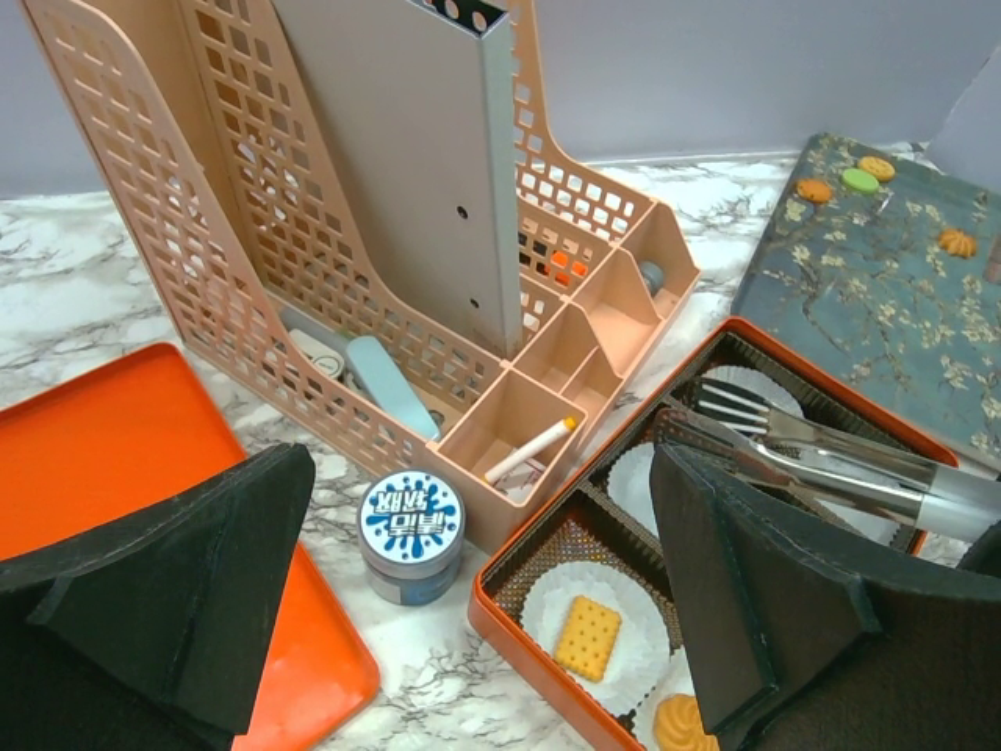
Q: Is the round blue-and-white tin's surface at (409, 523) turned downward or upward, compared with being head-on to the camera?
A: Upward
